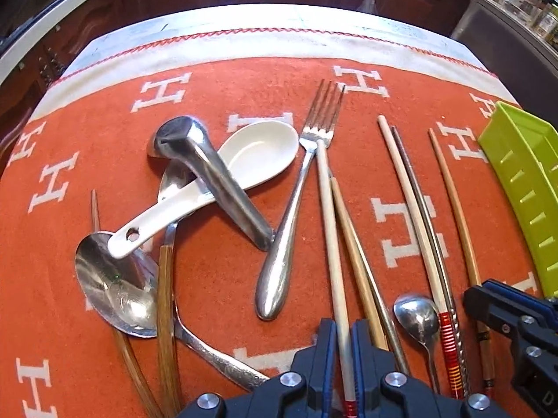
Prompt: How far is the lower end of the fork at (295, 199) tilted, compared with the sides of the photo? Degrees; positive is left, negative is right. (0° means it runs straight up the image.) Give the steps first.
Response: Ends: lower (263, 320); upper (336, 81)
Result: 17

